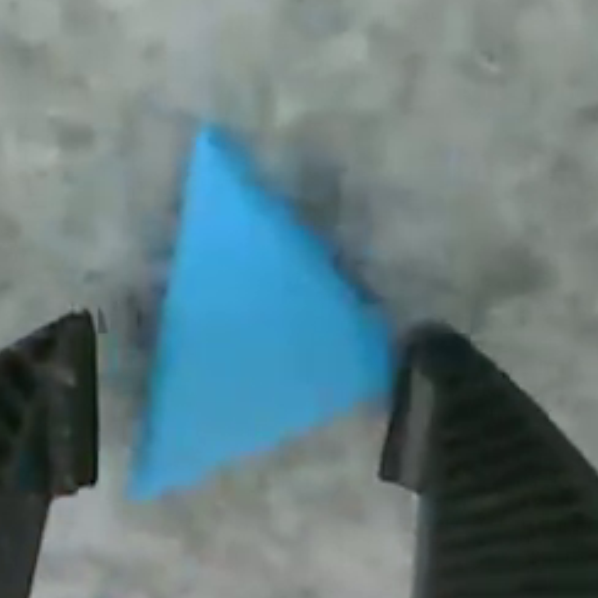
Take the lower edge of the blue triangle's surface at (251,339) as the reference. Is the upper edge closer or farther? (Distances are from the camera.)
closer
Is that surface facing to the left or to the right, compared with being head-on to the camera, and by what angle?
0°
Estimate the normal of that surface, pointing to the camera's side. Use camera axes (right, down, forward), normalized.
x=0.04, y=0.53, z=-0.85
